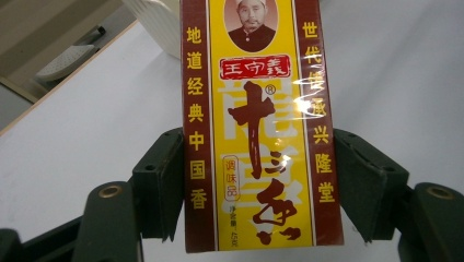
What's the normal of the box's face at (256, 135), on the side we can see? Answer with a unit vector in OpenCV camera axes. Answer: (-0.03, -0.11, -0.99)
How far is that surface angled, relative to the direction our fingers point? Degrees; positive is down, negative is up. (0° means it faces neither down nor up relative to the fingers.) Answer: -25
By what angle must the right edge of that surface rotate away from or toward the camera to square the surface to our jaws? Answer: turn it away from the camera by 2 degrees
